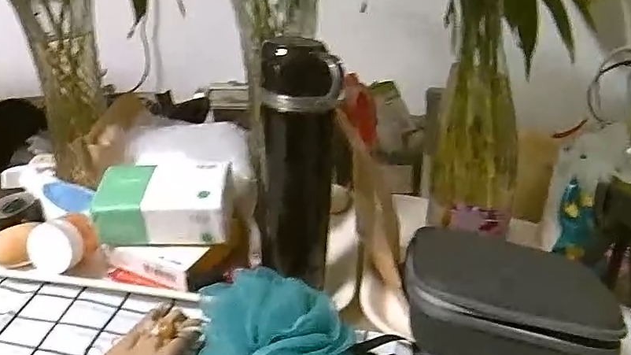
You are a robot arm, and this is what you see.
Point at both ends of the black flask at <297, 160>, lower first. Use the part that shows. <289, 285> and <297, 36>
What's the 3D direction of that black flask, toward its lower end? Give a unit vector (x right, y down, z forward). [-0.09, 0.91, 0.40]
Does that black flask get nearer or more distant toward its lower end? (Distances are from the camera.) More distant
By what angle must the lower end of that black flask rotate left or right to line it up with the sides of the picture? Turn it 2° right
